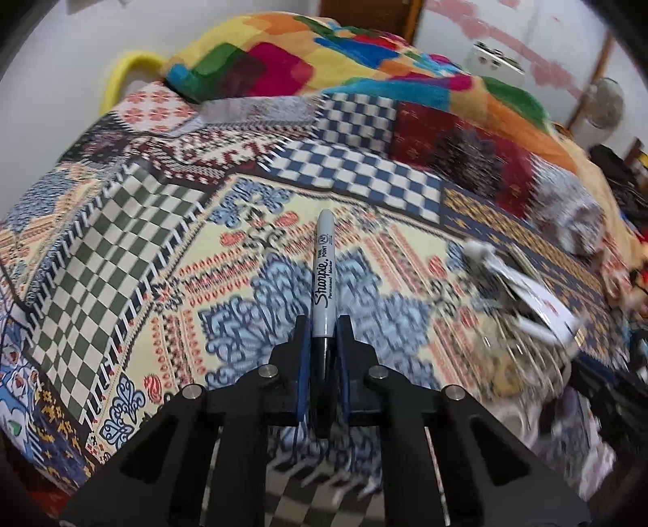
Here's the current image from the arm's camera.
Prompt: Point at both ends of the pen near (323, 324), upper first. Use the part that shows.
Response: (326, 209) and (321, 438)

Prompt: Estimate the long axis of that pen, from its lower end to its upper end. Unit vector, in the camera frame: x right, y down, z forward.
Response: [0.02, -0.79, 0.61]

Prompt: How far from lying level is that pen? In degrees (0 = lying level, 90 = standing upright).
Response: 7°.

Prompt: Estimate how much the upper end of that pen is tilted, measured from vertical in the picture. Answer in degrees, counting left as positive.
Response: -1

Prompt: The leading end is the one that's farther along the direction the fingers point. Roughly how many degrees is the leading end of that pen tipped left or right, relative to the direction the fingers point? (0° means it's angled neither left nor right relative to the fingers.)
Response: 1° right.

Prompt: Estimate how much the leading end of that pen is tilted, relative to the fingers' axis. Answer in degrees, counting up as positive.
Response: 36

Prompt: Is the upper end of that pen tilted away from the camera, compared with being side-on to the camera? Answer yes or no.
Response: Yes.

